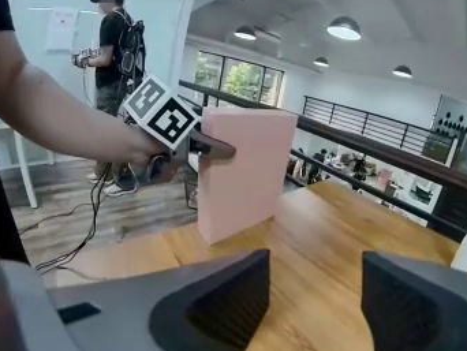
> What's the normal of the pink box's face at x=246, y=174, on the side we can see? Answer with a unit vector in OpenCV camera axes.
(0.54, 0.41, -0.74)
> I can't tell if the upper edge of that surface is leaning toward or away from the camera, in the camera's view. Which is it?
toward
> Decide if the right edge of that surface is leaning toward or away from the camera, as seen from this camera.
away
